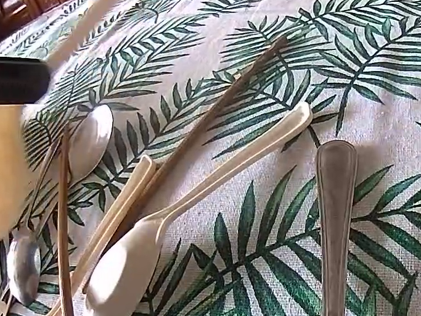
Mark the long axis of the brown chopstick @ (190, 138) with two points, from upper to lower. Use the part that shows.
(286, 36) and (107, 251)
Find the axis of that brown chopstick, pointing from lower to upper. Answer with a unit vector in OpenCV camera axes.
x=0.55, y=-0.71, z=0.43
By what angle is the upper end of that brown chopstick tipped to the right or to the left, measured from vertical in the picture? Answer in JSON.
{"direction": "right", "degrees": 40}
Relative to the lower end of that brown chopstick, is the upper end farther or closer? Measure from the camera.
Farther.
